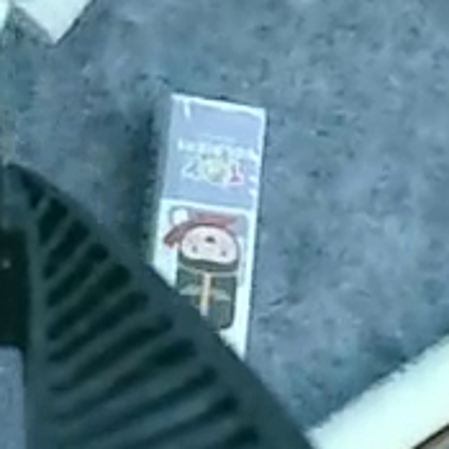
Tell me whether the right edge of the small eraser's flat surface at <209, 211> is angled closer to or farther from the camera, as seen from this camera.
Farther.
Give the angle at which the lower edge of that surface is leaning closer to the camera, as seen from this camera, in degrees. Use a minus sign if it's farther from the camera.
1
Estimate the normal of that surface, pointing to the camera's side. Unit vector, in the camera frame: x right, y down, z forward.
x=0.27, y=-0.01, z=-0.96
